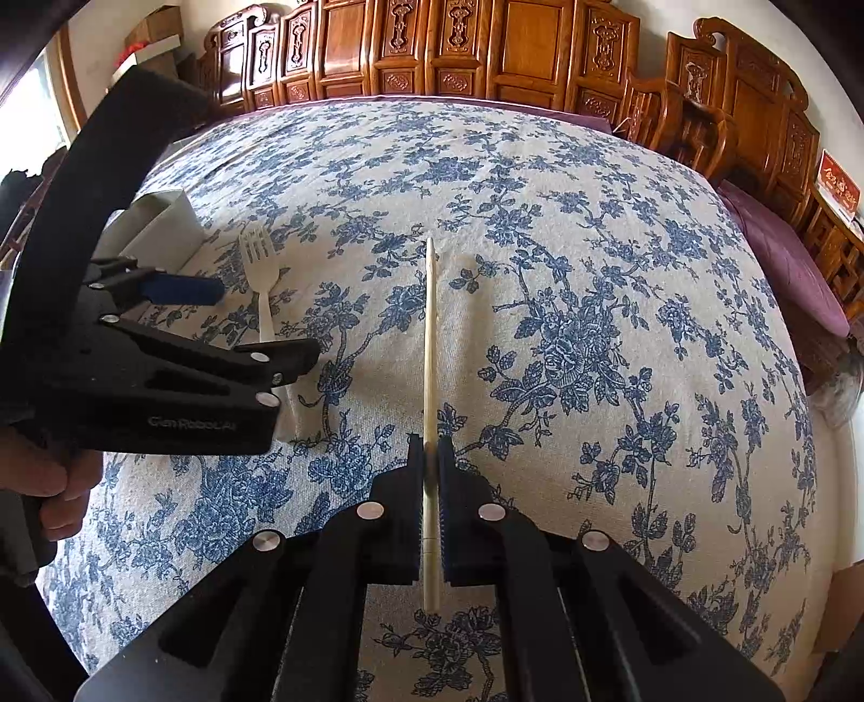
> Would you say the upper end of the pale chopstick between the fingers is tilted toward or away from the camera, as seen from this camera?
away
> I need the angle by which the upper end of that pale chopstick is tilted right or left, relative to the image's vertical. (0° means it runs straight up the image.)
0°
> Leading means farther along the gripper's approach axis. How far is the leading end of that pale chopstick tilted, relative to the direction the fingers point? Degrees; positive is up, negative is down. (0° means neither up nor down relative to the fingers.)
42
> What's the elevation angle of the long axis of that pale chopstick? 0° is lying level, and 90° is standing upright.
1°
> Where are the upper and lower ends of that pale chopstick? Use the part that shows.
x=430, y=237 and x=431, y=612
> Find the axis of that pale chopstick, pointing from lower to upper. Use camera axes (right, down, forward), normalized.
(0.00, -0.81, 0.58)
